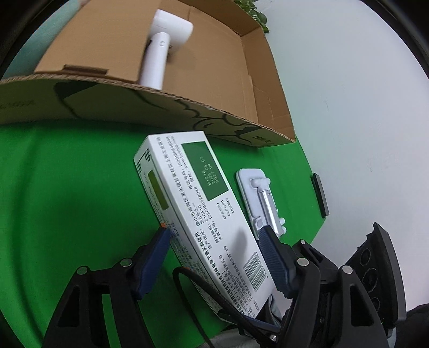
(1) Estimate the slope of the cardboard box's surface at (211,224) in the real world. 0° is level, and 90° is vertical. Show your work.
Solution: Normal (right, down, forward): [0.65, -0.35, -0.68]
Up: [0.65, -0.37, -0.66]
Result: 1 degree
